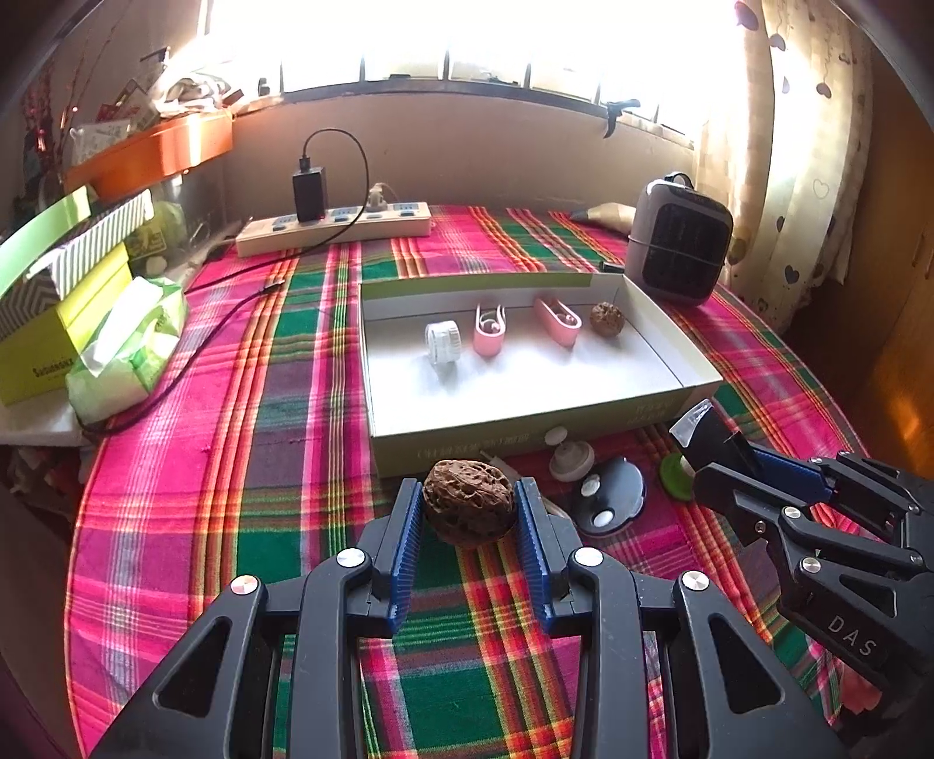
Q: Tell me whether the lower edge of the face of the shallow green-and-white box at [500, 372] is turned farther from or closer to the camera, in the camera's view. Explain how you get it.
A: Normal (right, down, forward): [0.08, -0.70, -0.70]
Result: Closer
